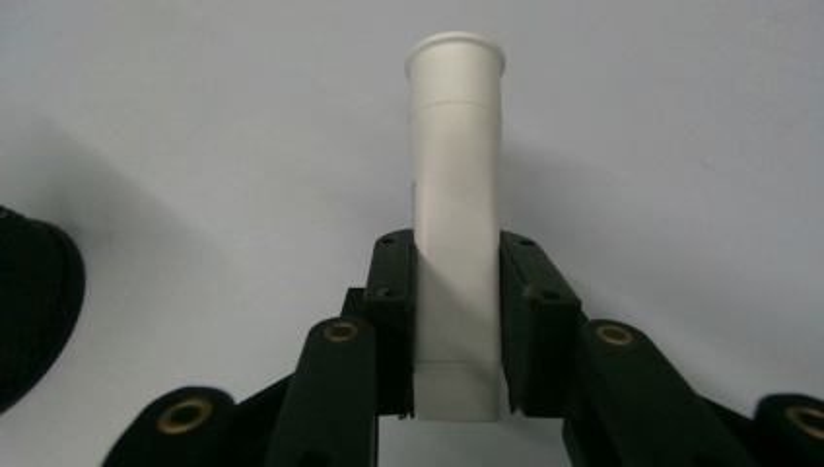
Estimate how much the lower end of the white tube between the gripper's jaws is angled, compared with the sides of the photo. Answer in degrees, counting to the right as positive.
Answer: -3
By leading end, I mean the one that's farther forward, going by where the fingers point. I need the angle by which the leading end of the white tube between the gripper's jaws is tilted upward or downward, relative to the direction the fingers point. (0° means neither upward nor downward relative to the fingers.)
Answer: 63 degrees up
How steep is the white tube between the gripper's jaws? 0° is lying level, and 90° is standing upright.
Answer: 14 degrees
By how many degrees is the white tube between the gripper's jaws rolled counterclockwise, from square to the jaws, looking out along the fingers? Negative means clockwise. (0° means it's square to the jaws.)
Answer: -4
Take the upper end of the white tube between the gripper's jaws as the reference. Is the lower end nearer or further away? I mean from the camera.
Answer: Nearer
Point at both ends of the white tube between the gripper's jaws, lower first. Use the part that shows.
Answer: <450, 421> and <467, 31>
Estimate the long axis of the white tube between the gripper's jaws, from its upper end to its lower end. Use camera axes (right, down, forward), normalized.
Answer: (-0.06, 0.99, -0.16)
